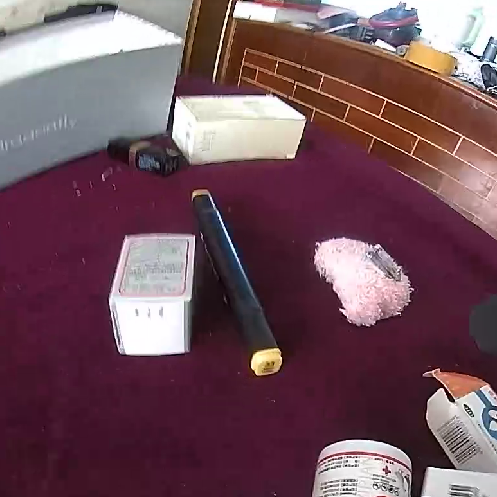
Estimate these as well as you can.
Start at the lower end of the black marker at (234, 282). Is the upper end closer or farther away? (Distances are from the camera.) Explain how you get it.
Ends: upper (197, 190); lower (274, 374)
Axis, lower to upper (right, down, forward): [-0.30, -0.61, 0.74]
Result: Farther away.

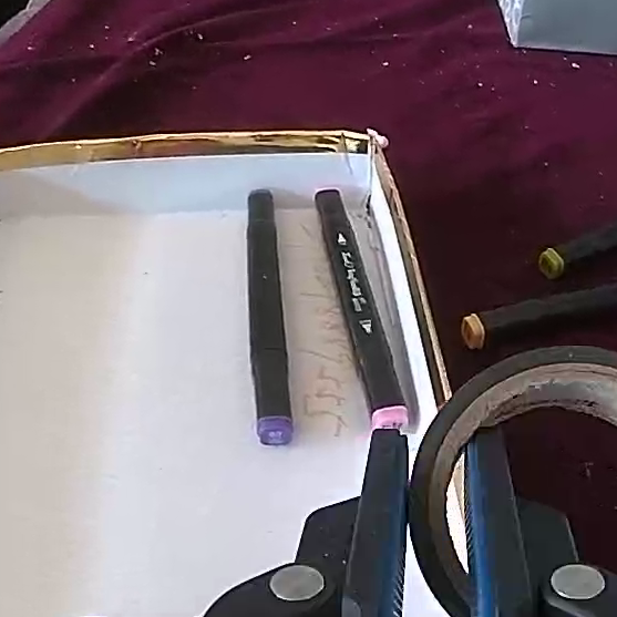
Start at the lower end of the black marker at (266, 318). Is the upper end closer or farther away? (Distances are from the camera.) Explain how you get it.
Ends: upper (261, 190); lower (275, 445)
Axis, lower to upper (right, down, forward): [-0.08, -0.71, 0.70]
Result: Farther away.

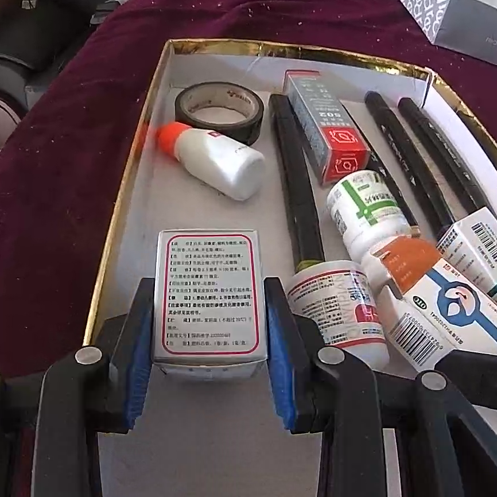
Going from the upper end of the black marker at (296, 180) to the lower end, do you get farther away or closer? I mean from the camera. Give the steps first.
Ends: lower (310, 268); upper (278, 93)
Axis, upper to lower (right, down, forward): [0.03, 0.85, -0.52]
Result: Closer.

